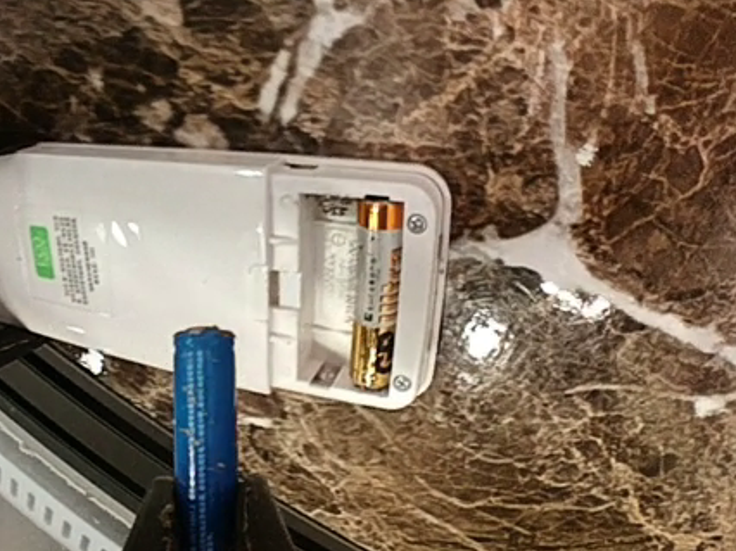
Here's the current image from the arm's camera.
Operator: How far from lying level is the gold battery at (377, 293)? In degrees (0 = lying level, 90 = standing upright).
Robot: 3°
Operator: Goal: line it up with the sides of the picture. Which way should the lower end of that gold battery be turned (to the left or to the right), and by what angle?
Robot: turn it 5° to the right
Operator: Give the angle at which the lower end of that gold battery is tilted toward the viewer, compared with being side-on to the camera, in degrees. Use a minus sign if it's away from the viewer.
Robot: -27
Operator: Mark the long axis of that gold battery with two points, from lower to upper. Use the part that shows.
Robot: (368, 388) and (383, 198)
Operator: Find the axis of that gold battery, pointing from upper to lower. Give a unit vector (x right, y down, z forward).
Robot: [-0.06, 0.91, 0.41]
